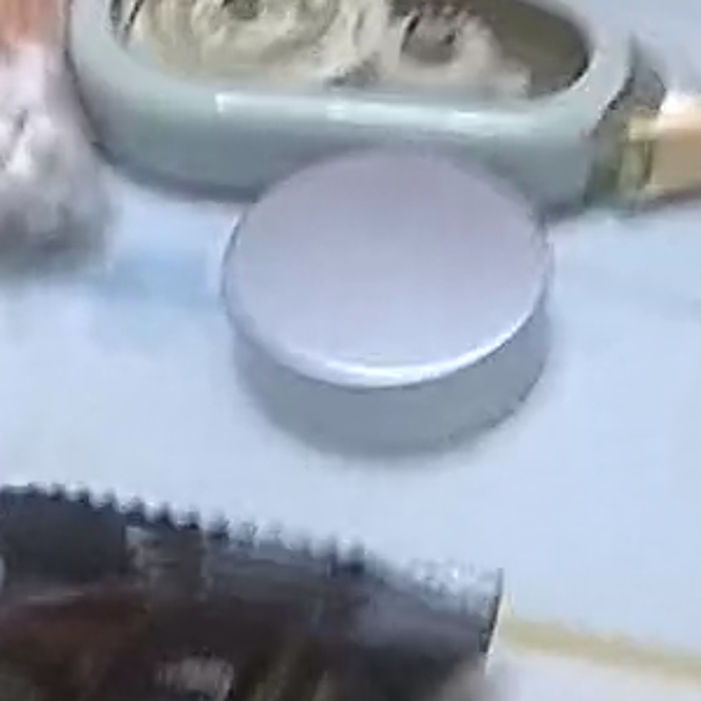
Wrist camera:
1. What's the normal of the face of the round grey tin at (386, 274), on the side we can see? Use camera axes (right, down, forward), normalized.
(-0.04, -0.65, -0.76)
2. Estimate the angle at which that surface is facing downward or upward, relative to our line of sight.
43 deg up
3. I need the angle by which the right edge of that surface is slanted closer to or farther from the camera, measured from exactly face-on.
2 deg closer
